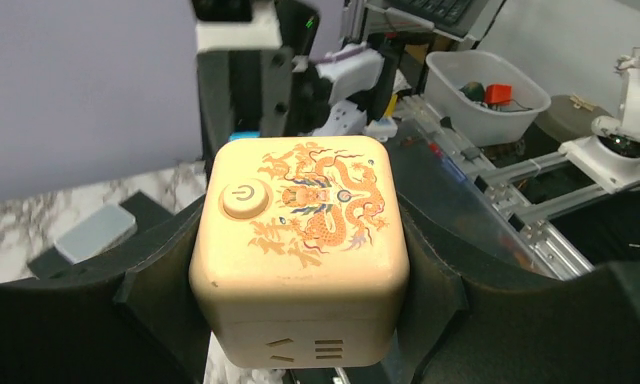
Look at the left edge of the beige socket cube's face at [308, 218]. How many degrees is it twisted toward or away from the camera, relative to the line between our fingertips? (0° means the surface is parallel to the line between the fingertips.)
0 degrees
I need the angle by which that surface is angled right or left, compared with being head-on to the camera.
left by 2 degrees
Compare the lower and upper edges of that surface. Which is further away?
the upper edge
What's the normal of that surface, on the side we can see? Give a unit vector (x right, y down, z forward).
x=-0.01, y=-0.63, z=-0.77
